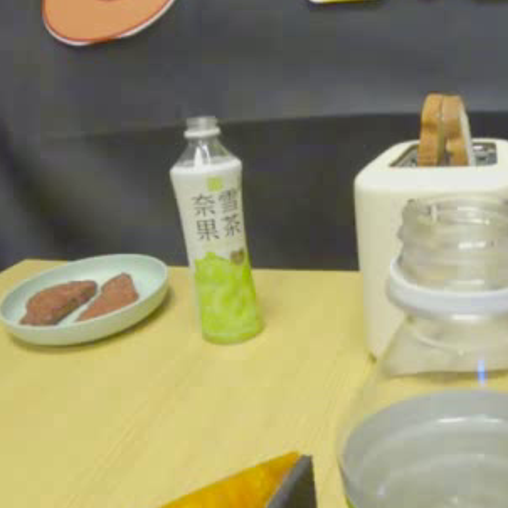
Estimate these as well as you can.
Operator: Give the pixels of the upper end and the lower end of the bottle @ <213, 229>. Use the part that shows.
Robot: <199, 116> and <236, 342>
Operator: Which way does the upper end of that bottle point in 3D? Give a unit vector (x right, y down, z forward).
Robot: (-0.14, -0.95, -0.26)
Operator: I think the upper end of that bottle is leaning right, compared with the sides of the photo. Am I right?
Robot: No.
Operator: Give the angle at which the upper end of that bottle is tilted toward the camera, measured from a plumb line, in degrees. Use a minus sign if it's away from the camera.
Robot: -5
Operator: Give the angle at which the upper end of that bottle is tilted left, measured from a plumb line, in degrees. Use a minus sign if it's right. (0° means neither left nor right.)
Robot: 1
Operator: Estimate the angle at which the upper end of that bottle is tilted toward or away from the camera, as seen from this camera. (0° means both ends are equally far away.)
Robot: 12 degrees toward.
